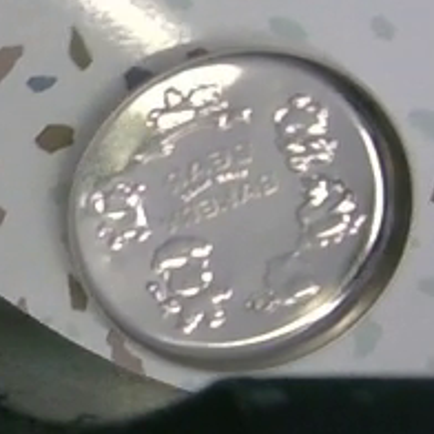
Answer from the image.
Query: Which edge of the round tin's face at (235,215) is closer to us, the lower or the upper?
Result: the upper edge
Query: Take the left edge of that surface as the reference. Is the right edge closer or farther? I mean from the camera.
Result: farther
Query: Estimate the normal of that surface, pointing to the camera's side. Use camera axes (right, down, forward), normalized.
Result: (0.39, 0.28, -0.88)
